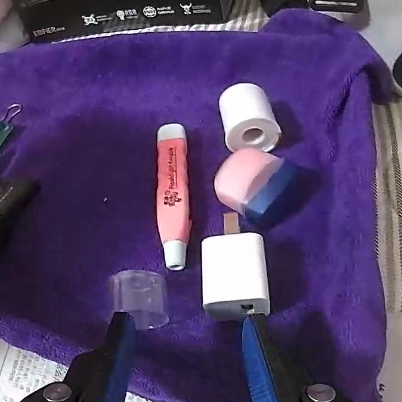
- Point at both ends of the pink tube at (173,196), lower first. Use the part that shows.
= (175,270) and (171,123)
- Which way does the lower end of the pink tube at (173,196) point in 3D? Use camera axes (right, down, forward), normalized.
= [0.06, 0.84, -0.54]
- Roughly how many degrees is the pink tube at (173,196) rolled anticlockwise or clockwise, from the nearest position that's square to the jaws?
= Anticlockwise by 4 degrees.
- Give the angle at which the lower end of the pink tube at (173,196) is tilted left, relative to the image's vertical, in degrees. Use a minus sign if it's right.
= -1
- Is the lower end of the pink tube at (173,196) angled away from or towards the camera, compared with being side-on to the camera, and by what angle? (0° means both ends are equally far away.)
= Towards by 35 degrees.
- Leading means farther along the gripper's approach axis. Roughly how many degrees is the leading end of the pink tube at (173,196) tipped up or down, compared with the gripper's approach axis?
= Up by 46 degrees.
